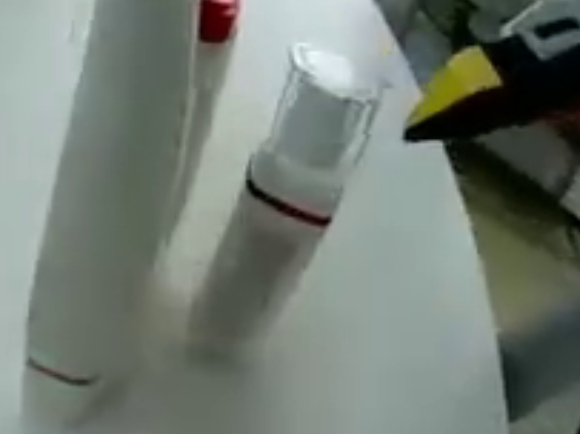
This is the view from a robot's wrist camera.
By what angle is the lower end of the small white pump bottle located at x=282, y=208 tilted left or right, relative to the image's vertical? 25 degrees left
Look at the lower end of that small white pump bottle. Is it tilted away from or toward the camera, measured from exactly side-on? away
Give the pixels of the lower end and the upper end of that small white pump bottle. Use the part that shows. x=205, y=355 and x=343, y=56
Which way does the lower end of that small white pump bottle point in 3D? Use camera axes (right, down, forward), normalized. (-0.41, 0.77, 0.48)
